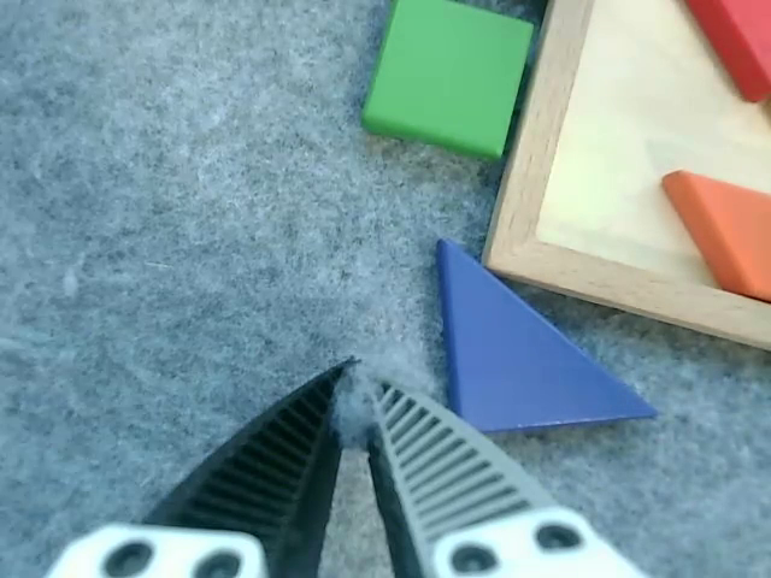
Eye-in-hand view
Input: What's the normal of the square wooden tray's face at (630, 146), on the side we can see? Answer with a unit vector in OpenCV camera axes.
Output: [0.01, -0.08, -1.00]
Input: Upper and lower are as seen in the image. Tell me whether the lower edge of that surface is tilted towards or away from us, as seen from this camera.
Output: Towards us
